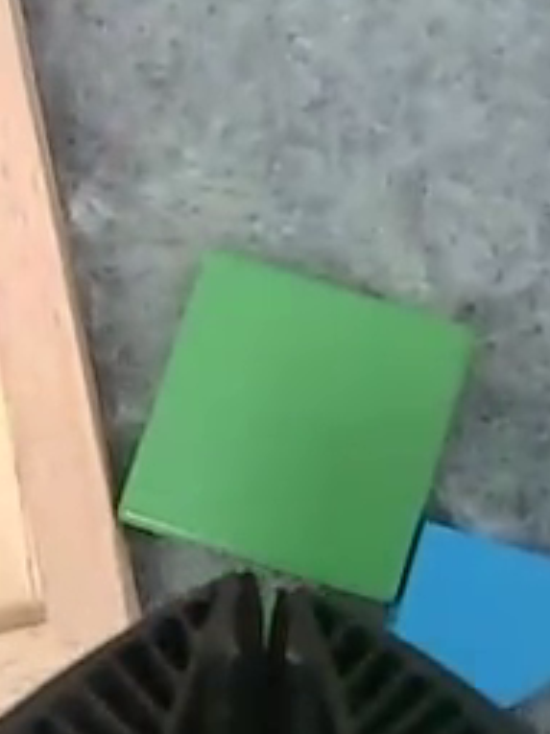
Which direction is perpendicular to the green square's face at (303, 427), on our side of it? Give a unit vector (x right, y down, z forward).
x=-0.02, y=-0.17, z=-0.98
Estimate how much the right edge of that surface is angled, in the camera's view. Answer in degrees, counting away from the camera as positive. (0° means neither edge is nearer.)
0
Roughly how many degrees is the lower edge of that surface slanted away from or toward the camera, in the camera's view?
Toward by 7 degrees
